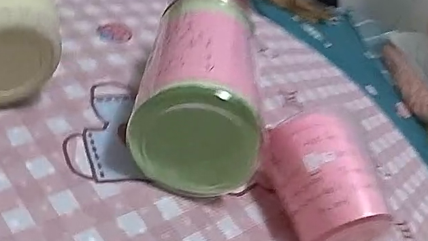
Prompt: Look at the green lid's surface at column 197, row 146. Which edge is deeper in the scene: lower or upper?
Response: lower

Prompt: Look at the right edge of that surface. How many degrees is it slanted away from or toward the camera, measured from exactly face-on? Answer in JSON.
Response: {"direction": "toward", "degrees": 2}

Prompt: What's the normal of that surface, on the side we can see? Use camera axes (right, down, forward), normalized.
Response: x=0.00, y=0.57, z=-0.82

